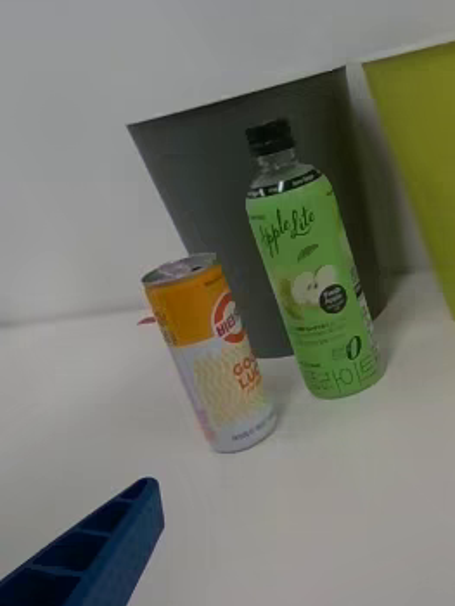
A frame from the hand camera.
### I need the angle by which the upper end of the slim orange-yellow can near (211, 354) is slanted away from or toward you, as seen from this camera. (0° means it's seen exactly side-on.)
20 degrees toward me.

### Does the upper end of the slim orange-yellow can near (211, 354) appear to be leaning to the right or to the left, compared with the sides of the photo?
To the left.

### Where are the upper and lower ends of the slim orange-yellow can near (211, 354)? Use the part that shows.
(174, 260) and (249, 446)

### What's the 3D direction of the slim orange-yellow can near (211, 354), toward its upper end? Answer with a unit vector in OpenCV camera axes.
(-0.34, -0.90, -0.28)

